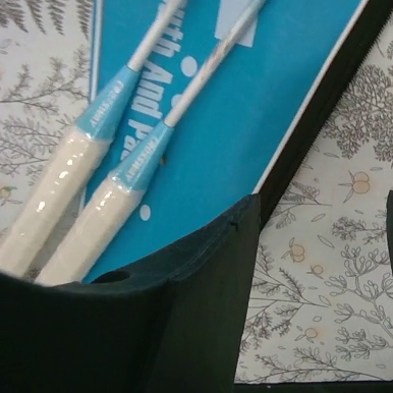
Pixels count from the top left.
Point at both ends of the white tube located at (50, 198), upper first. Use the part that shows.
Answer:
(90, 133) and (3, 272)
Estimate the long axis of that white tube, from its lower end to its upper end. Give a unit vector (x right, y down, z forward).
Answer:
x=0.51, y=-0.70, z=-0.50
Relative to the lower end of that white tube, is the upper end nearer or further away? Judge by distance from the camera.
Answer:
nearer
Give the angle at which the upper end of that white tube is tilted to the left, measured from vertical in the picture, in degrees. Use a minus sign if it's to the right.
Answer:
-32
